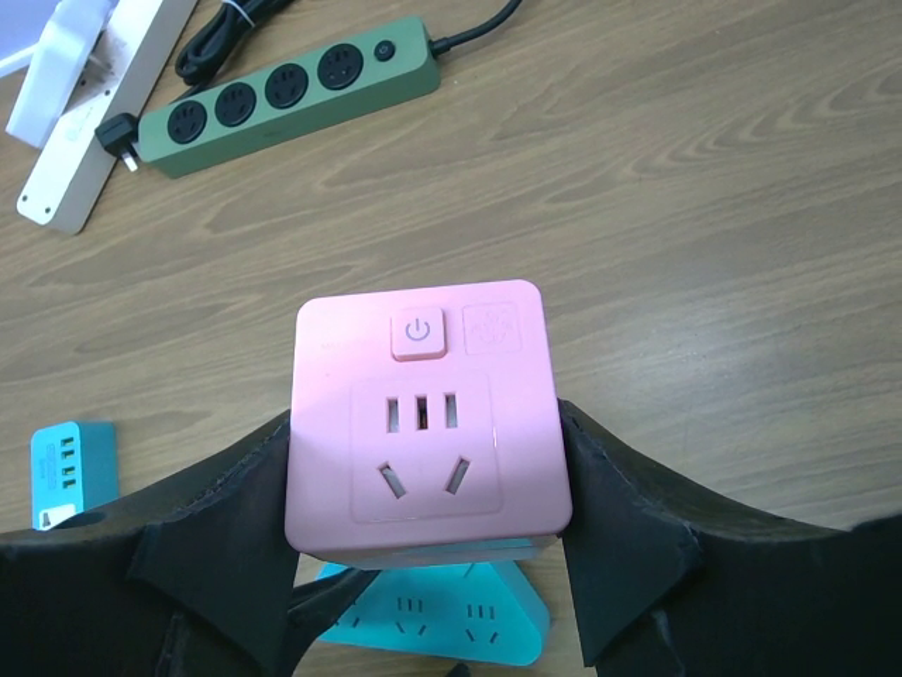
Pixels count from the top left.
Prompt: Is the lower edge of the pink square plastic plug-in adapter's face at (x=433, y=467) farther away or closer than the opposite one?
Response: closer

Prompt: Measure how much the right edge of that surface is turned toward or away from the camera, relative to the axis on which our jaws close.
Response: 2° toward

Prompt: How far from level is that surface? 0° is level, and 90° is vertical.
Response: 17°

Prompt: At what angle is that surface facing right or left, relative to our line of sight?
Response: 5° left

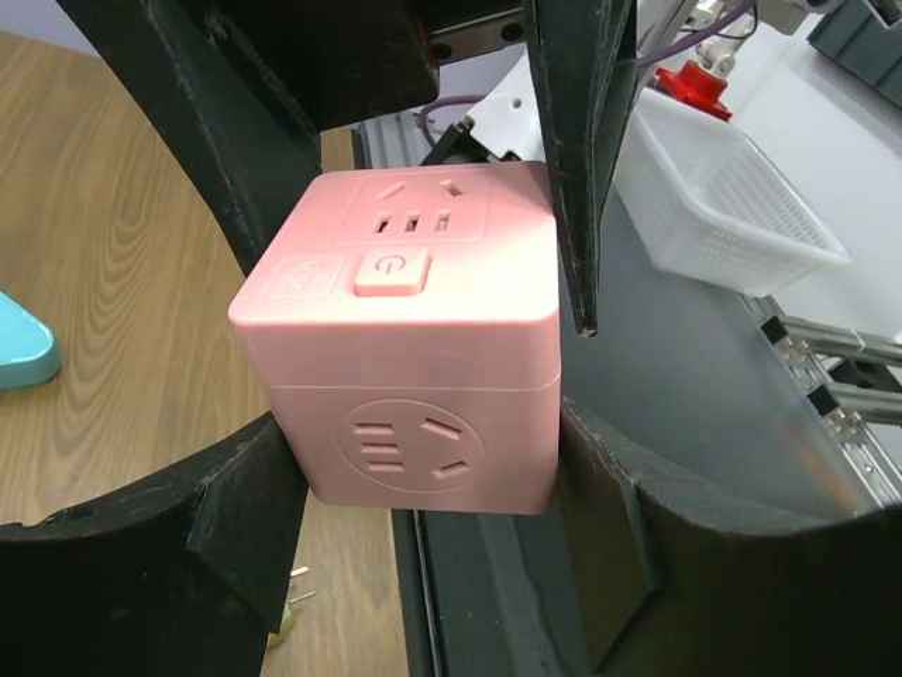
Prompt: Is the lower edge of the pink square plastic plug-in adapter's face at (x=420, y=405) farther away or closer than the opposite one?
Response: farther away

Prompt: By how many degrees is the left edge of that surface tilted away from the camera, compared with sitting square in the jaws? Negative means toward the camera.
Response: 7

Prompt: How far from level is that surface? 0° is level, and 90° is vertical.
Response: 87°

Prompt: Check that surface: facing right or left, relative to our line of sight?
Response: left

